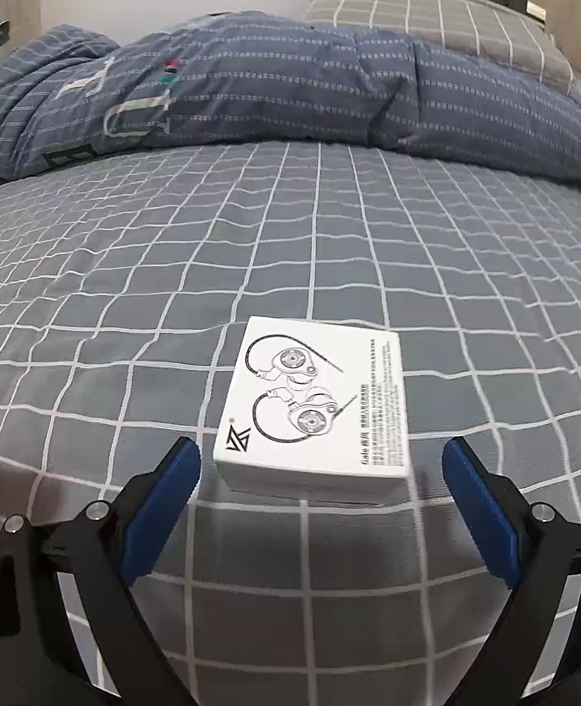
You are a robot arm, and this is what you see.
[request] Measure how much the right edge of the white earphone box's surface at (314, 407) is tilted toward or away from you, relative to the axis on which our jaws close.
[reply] 4 degrees away from me
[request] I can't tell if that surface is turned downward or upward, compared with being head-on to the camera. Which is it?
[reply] Upward
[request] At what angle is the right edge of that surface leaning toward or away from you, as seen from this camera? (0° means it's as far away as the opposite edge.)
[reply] 3 degrees away from me
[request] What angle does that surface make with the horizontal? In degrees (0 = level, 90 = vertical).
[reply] 1 degree
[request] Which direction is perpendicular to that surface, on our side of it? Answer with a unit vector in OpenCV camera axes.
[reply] (-0.01, -0.64, -0.77)
